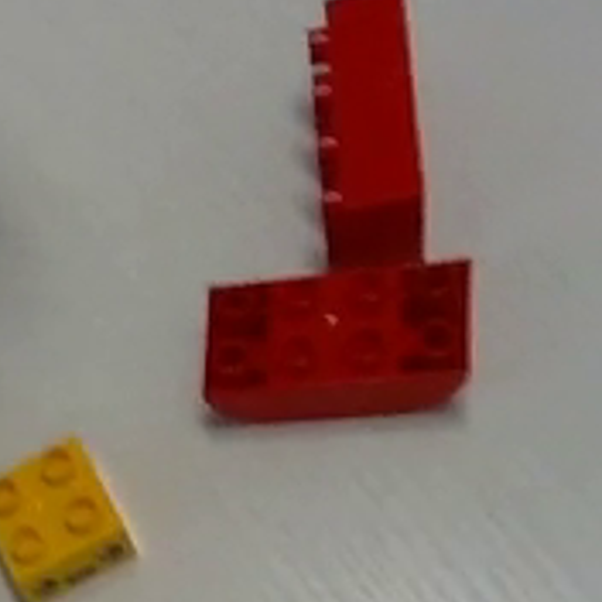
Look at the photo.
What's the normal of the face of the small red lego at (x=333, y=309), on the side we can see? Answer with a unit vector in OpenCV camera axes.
x=-0.09, y=-0.49, z=-0.87
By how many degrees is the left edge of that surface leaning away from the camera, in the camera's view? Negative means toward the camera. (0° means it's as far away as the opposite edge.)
5
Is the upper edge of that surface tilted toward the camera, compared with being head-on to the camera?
no
